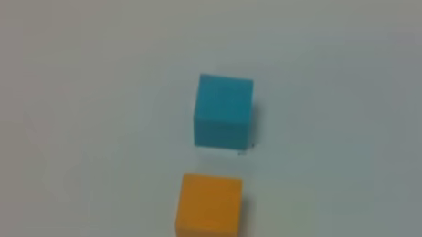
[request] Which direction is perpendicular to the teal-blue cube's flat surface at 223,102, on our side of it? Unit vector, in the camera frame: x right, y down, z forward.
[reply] x=0.00, y=-0.59, z=-0.81
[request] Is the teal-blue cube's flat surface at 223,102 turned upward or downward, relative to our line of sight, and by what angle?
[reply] Upward by 38°.
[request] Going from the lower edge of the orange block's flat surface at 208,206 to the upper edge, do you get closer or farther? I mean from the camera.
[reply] Farther.
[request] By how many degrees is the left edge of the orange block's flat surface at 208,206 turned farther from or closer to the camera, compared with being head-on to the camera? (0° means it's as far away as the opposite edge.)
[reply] Farther from the camera by 1°.
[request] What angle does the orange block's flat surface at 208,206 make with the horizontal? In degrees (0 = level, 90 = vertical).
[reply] 2°.
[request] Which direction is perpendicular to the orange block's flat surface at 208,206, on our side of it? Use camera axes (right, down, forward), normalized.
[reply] x=-0.01, y=-0.58, z=-0.81
